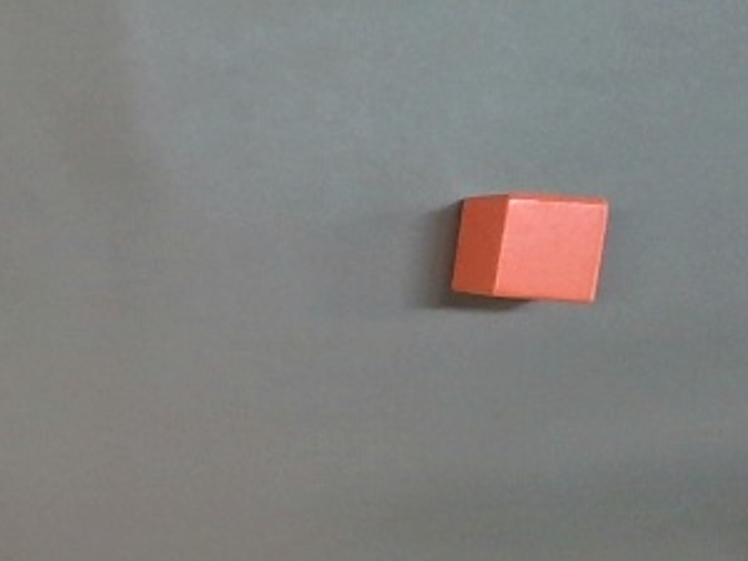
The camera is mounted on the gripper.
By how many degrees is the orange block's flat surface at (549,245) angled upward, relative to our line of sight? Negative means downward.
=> 2
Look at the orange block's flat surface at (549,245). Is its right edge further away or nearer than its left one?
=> Further away
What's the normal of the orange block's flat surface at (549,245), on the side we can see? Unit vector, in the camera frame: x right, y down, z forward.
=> [0.34, 0.00, -0.94]
